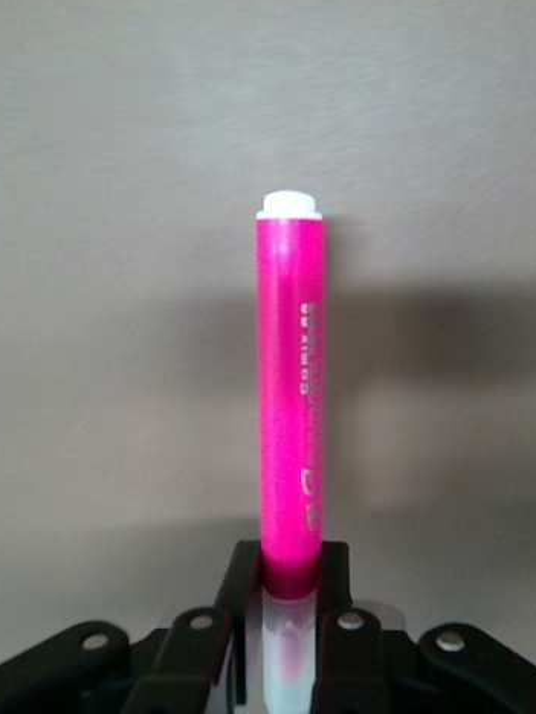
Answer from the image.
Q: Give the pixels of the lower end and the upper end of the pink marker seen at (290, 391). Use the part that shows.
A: (288, 598) and (293, 191)
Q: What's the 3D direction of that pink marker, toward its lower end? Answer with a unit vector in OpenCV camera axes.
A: (-0.01, 0.99, 0.16)
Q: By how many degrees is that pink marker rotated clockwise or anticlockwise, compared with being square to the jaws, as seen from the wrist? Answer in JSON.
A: {"direction": "clockwise", "degrees": 2}
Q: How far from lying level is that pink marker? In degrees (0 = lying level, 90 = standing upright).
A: 5°
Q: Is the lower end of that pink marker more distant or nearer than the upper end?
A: more distant
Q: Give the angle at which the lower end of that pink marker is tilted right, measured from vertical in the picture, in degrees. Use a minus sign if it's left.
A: -1
